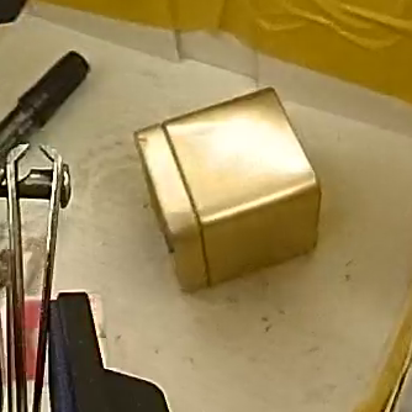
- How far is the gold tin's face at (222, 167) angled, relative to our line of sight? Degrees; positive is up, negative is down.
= 31
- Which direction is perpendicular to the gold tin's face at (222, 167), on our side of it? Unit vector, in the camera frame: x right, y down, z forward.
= (-0.07, -0.47, -0.88)
